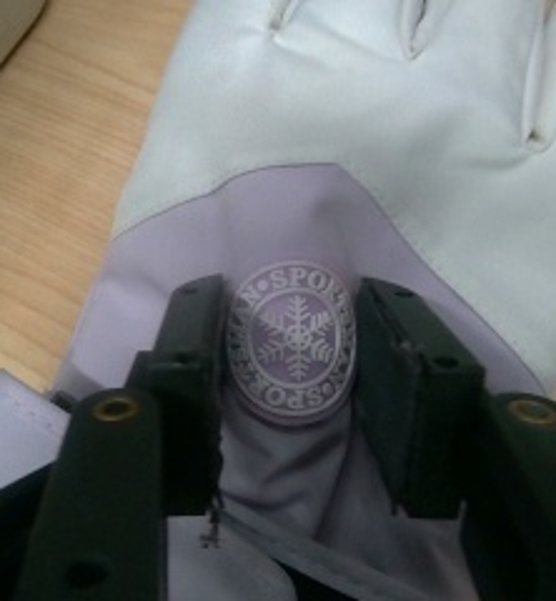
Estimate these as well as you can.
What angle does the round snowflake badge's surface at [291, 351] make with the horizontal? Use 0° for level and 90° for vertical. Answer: 11 deg
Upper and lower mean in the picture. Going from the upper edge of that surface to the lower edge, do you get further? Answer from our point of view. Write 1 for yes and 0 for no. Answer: 0
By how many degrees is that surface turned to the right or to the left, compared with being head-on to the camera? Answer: 6 deg right
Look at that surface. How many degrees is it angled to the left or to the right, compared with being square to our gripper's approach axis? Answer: 0 deg
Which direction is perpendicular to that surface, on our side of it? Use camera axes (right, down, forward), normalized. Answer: (0.08, -0.29, -0.95)
